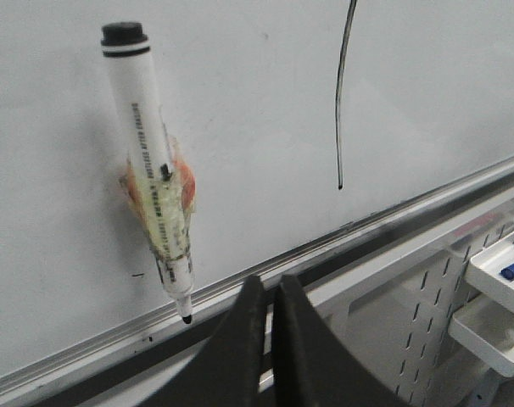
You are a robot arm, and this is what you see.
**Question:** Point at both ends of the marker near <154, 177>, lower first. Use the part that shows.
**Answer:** <186, 323> and <119, 22>

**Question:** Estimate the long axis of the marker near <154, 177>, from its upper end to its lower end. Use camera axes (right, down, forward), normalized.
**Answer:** (0.07, 0.84, 0.53)

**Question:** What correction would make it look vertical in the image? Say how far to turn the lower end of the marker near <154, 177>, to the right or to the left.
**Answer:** turn it left by 13°

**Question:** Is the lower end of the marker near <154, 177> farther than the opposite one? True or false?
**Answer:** true

